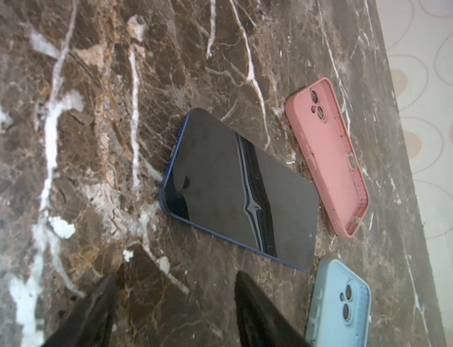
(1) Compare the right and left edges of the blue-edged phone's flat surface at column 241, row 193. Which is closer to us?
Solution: The left edge.
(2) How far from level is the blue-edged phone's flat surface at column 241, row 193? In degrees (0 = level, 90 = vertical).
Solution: 2 deg.
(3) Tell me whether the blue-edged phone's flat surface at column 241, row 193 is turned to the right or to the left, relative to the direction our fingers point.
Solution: Right.
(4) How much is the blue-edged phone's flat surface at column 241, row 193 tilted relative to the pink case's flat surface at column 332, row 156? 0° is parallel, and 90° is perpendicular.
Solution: 2 deg.
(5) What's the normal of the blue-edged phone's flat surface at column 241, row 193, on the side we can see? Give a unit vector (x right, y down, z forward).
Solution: x=0.68, y=-0.12, z=-0.72
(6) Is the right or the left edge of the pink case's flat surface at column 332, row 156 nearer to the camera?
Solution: The left edge.
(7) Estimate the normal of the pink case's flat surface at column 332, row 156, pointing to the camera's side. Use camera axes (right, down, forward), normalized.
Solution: x=0.67, y=-0.10, z=-0.73
